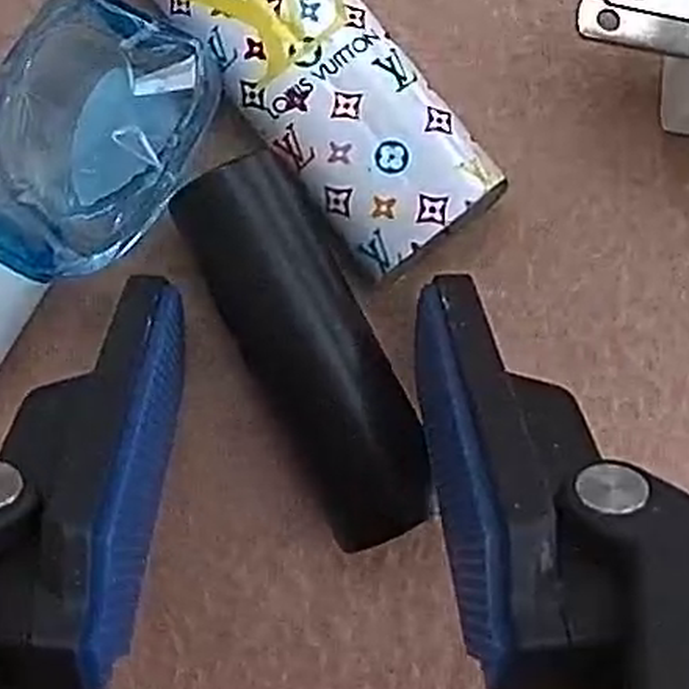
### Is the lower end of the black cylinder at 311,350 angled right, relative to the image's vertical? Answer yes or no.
Yes

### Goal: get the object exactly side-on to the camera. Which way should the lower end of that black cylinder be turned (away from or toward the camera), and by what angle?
Turn it toward the camera by 3 deg

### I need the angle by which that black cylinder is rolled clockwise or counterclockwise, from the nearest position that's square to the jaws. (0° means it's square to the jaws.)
Counterclockwise by 29 deg

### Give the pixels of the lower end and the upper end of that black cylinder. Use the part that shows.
401,533 and 224,164

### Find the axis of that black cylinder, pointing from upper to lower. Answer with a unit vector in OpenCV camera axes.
x=0.43, y=0.90, z=0.06

